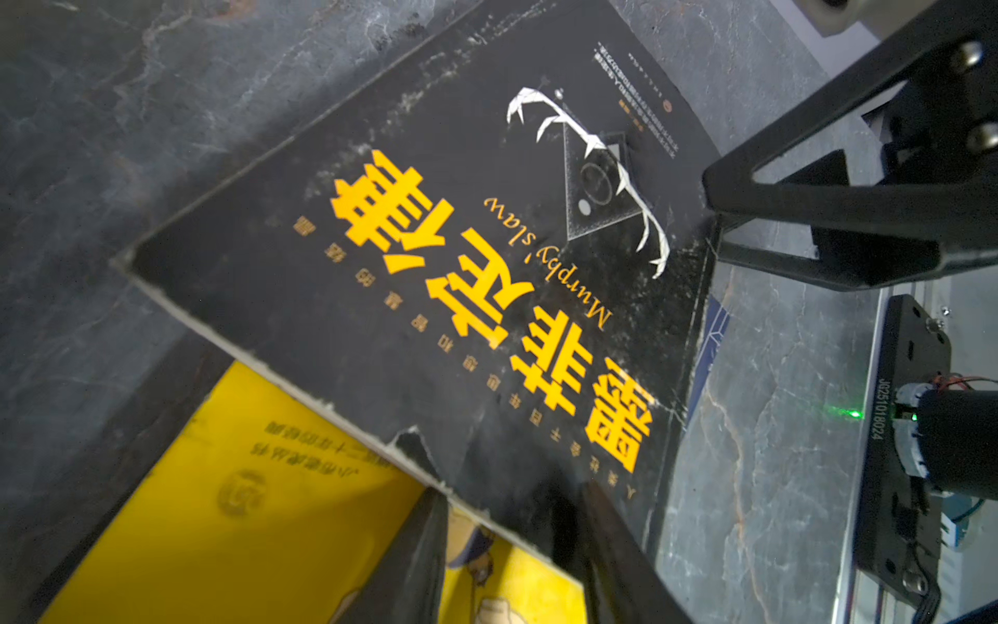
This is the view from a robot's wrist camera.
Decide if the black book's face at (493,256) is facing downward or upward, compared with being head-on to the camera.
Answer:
up
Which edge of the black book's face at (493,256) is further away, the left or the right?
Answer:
right
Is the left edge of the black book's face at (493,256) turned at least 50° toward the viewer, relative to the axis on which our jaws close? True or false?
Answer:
false
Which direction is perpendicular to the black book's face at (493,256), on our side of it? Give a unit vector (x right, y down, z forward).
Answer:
[0.47, -0.28, -0.84]
